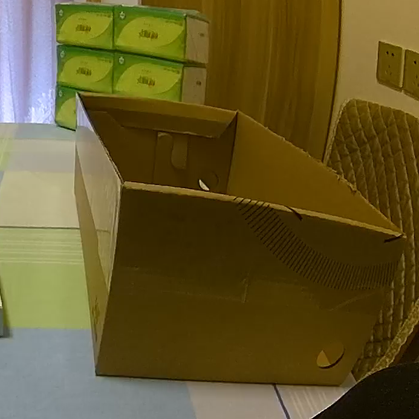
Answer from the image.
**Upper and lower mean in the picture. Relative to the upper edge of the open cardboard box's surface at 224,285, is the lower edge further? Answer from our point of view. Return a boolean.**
True

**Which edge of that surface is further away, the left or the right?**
Right.

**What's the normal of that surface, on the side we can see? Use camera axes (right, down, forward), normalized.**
x=0.30, y=0.39, z=-0.87

